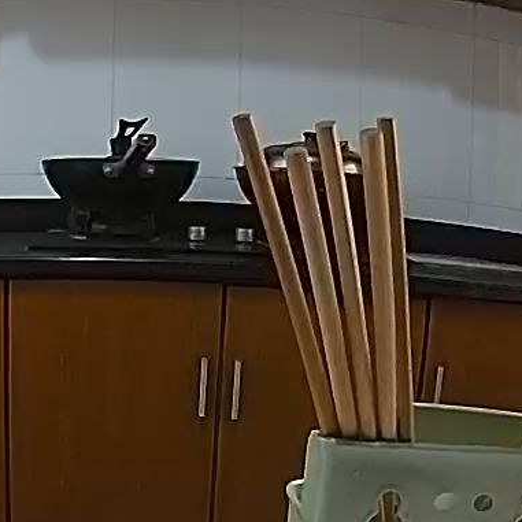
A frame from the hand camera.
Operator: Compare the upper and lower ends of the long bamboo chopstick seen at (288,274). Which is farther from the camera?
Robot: Lower
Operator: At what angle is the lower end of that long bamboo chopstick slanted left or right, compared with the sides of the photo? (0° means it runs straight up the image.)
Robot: 16 deg right
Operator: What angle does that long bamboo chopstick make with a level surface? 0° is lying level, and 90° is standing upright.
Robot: 65 deg
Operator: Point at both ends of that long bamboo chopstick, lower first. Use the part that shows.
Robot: (332,436) and (238,114)
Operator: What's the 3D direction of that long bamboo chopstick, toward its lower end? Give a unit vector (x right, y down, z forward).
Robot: [0.27, 0.92, 0.29]
